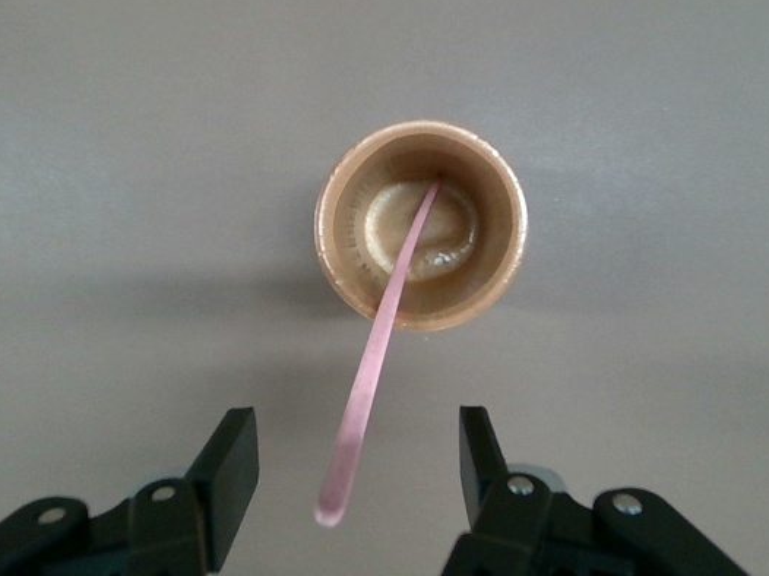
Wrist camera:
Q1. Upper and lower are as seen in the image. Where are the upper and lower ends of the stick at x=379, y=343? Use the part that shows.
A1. x=429, y=180 and x=322, y=526

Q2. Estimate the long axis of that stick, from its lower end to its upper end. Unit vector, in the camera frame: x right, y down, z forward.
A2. x=0.20, y=-0.58, z=0.79

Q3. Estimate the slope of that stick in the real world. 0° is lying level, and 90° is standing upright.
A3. 60 deg

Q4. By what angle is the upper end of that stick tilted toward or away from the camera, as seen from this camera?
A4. Away from the camera by 53 deg

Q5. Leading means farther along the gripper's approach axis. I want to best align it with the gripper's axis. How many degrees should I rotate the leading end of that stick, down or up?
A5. Turn it down by 23 deg

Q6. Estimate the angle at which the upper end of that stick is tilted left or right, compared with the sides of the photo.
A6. Right by 17 deg

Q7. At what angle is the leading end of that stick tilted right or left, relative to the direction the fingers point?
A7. Right by 12 deg

